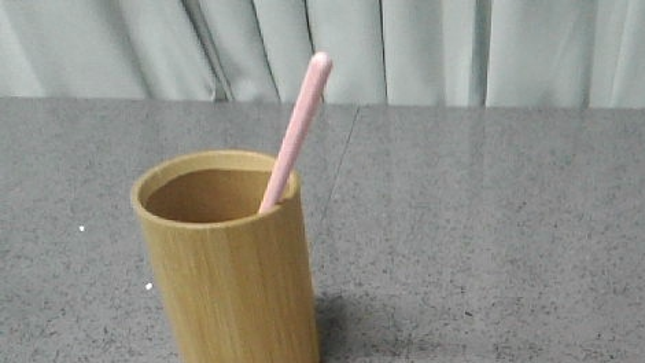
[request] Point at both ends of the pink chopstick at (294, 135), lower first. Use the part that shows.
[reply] (265, 214) and (325, 53)
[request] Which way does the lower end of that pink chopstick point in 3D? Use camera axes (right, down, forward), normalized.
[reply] x=-0.32, y=0.71, z=0.63
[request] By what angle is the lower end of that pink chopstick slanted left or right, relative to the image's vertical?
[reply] 21° left
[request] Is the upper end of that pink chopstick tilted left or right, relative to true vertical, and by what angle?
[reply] 24° right
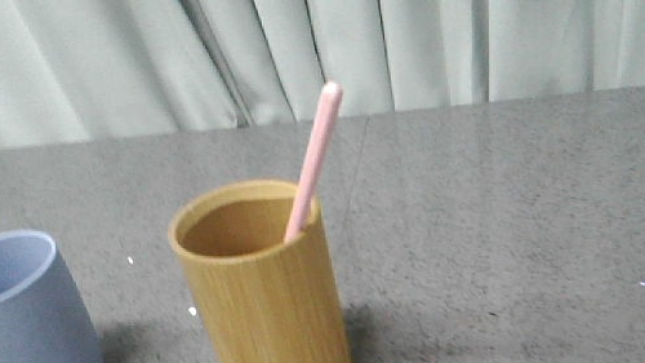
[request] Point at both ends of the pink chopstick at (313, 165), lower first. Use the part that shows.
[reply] (291, 244) and (335, 82)
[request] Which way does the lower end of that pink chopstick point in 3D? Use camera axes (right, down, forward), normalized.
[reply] x=-0.22, y=0.71, z=0.67
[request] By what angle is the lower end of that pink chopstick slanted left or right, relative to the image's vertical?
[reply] 15° left
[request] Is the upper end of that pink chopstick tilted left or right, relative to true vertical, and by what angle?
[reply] 22° right
